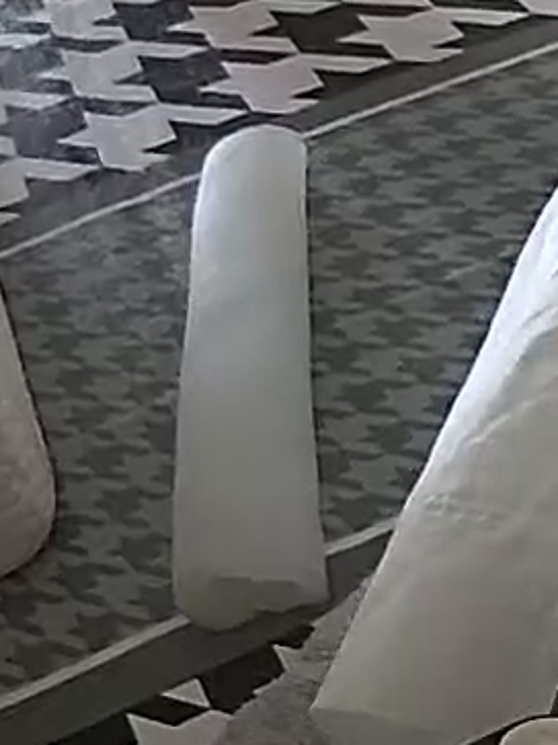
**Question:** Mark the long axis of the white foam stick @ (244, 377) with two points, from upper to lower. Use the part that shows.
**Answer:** (252, 126) and (253, 628)

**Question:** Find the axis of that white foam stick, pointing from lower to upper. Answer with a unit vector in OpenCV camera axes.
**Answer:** [-0.01, -0.70, 0.71]

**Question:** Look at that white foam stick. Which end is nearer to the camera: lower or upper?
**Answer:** Lower

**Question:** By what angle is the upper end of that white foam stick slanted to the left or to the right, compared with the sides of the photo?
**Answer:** 0 degrees

